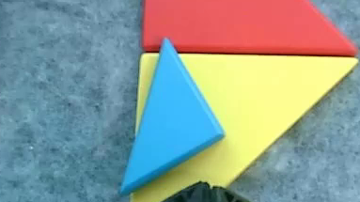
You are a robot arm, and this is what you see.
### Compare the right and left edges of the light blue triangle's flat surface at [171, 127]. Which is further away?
left

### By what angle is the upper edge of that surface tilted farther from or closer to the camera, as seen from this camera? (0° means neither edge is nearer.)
9 degrees farther

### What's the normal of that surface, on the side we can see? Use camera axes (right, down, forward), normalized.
(-0.25, -0.22, -0.94)

